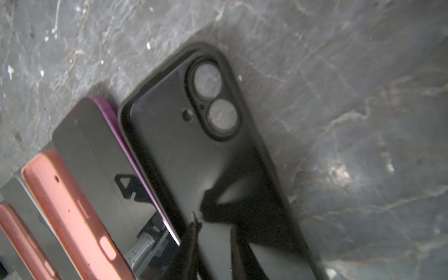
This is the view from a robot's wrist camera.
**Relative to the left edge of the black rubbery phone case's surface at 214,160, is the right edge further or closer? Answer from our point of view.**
Closer.

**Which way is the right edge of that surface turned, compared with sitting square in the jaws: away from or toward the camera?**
Toward.

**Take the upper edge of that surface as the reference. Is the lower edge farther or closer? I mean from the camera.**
Farther.

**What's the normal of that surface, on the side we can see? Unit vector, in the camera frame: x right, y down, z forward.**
x=-0.29, y=0.26, z=-0.92

